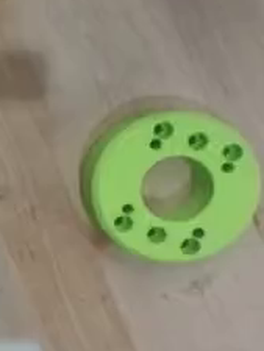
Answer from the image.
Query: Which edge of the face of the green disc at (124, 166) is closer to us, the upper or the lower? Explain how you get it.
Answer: Normal (right, down, forward): (0.41, 0.18, -0.89)
Result: Upper
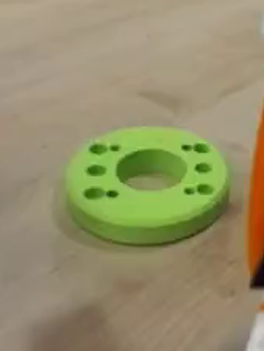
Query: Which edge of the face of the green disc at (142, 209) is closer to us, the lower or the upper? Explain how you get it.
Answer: Normal (right, down, forward): (-0.03, -0.74, -0.67)
Result: Lower
